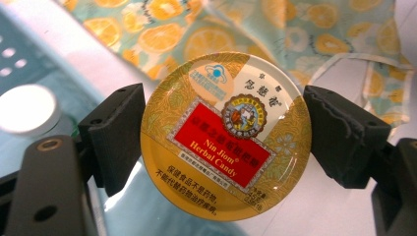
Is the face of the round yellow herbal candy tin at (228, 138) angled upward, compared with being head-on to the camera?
No.

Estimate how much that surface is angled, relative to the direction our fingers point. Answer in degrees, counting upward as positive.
13

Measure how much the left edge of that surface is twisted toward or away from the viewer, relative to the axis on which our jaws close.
Toward by 1 degree.

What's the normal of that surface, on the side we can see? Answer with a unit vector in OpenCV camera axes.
(0.02, 0.07, -1.00)

